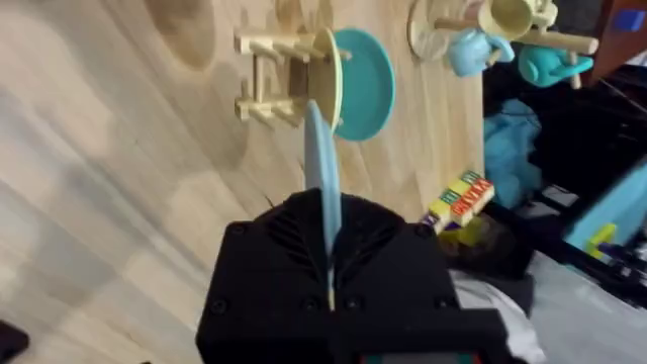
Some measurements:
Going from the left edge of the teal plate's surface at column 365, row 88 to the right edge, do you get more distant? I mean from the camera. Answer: No
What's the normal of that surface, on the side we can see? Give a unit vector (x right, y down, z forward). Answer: [-0.69, 0.29, -0.67]
